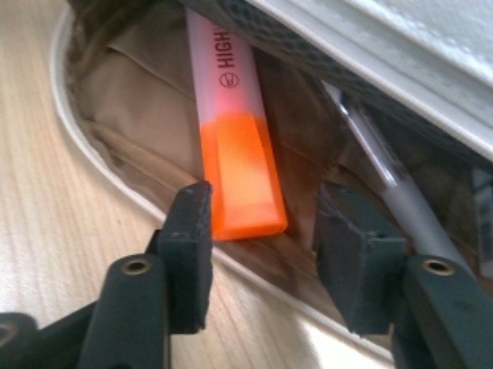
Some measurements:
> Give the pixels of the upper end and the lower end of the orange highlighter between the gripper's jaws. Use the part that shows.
(205, 7) and (259, 237)
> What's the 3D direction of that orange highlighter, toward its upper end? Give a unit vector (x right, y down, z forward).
x=-0.22, y=-0.92, z=0.33
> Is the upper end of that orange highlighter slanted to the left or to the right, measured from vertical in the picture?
Left
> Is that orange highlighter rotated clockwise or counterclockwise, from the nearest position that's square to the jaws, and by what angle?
CCW by 15°
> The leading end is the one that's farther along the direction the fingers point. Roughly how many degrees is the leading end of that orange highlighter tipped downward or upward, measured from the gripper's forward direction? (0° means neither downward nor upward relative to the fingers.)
Up by 53°
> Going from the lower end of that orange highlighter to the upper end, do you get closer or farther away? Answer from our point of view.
Farther away
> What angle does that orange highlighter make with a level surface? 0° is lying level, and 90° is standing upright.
5°
